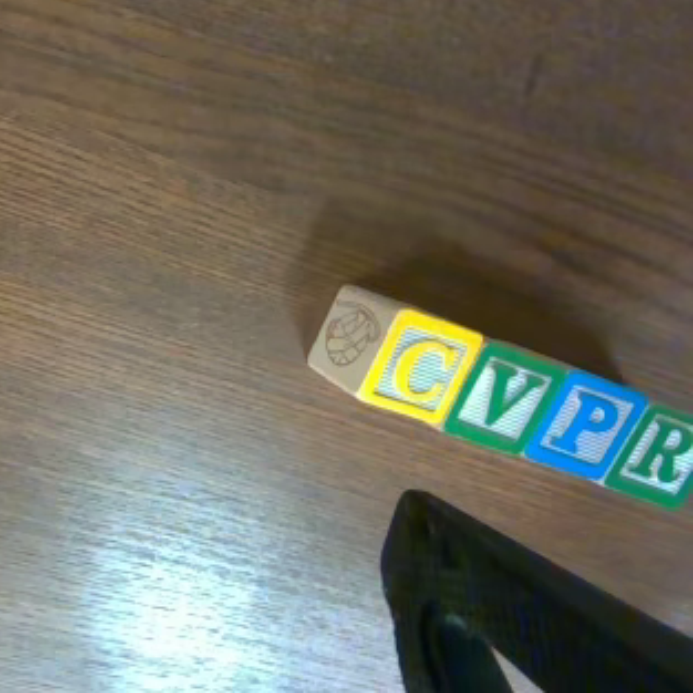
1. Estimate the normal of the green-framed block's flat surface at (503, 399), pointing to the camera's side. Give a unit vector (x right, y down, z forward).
x=0.48, y=0.31, z=-0.82
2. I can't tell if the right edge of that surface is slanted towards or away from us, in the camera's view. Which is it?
away from us
